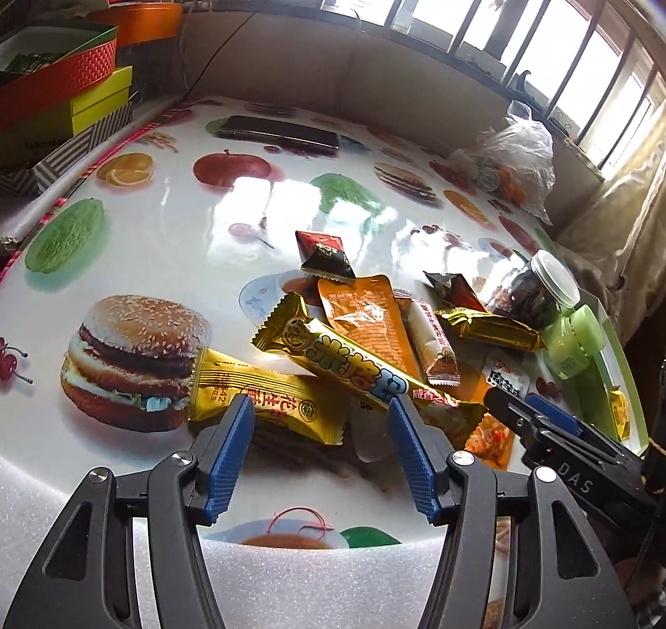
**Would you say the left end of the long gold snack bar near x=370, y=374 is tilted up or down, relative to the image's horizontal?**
up

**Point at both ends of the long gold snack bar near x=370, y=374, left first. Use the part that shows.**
x=263, y=319 and x=477, y=425

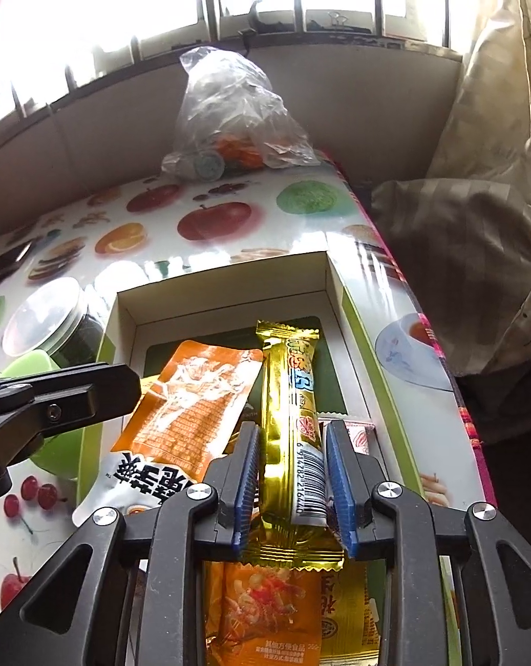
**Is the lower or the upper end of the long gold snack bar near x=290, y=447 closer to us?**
lower

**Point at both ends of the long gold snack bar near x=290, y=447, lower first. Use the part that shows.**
x=294, y=572 and x=286, y=320

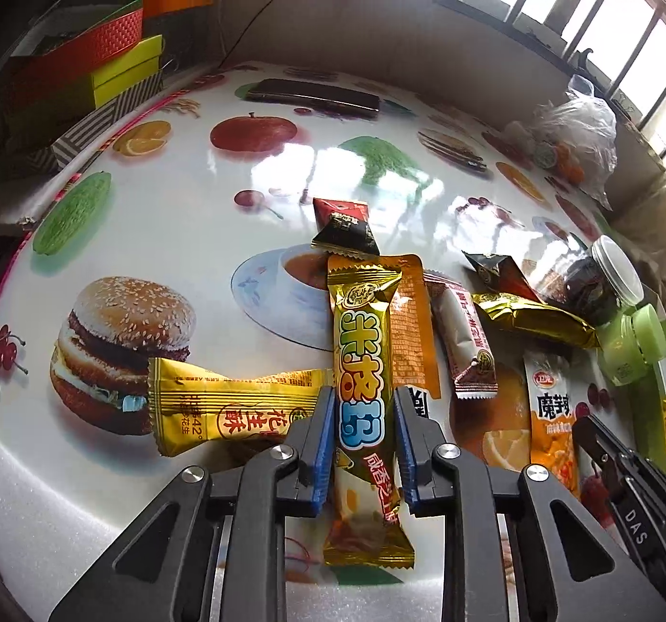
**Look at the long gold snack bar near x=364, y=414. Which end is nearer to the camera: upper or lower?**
lower

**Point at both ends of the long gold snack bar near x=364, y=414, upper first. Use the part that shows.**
x=362, y=255 and x=366, y=569

